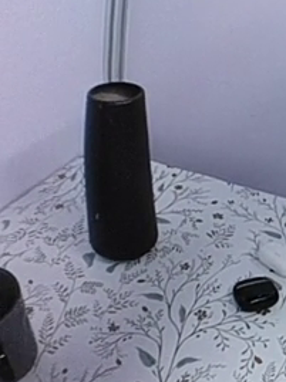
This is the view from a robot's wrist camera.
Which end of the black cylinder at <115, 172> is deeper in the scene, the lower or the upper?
lower
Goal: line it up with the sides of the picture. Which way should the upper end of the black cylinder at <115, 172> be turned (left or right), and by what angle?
turn it 5° right
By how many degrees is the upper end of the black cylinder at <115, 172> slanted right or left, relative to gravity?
1° left
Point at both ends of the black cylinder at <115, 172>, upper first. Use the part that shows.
<111, 83> and <125, 260>
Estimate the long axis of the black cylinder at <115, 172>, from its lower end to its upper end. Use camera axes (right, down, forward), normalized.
x=-0.07, y=-0.88, z=-0.47
